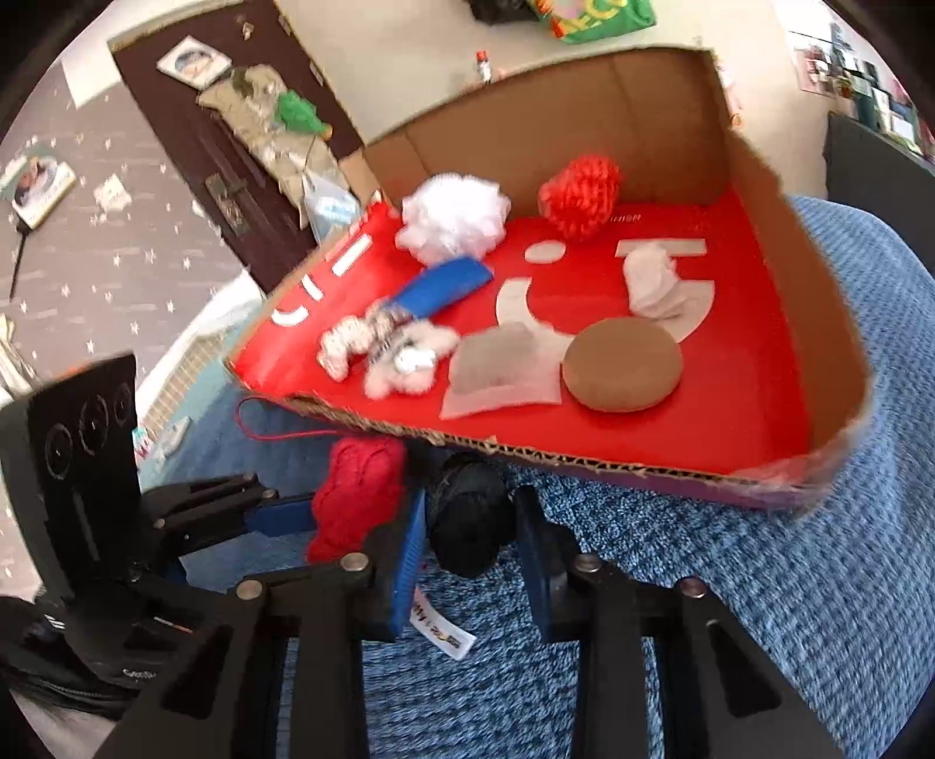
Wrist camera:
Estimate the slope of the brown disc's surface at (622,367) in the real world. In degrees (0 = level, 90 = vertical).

5 degrees

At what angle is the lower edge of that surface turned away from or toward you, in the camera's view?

39 degrees toward me

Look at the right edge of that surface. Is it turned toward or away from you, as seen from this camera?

Toward me

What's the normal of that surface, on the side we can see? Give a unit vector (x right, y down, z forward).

(-0.48, -0.59, -0.65)

